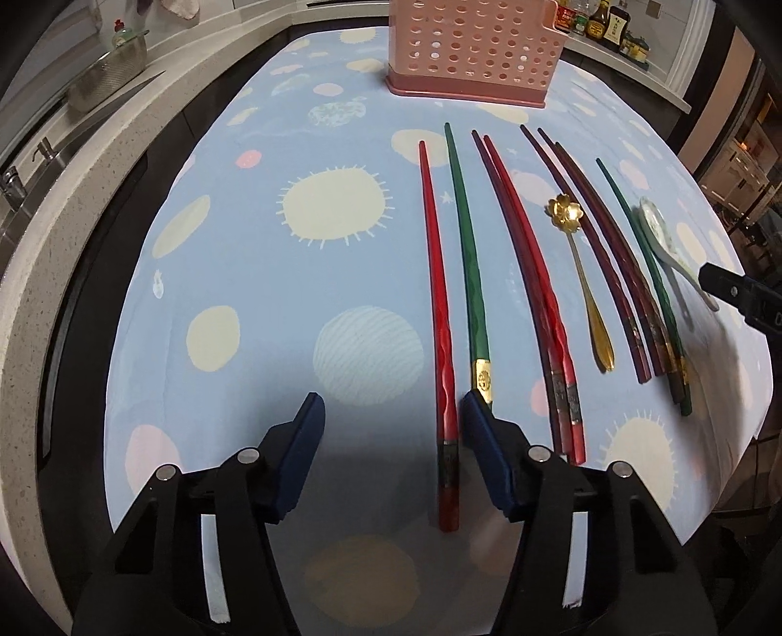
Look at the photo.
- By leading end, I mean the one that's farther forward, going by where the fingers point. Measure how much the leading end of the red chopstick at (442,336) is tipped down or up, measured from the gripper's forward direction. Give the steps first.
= Ends: upper (420,140); lower (448,532)
Axis, lower to upper (right, down, forward): x=0.00, y=-0.91, z=0.42
Fingers: x=-0.01, y=-0.27, z=0.96
Result: Up by 50 degrees
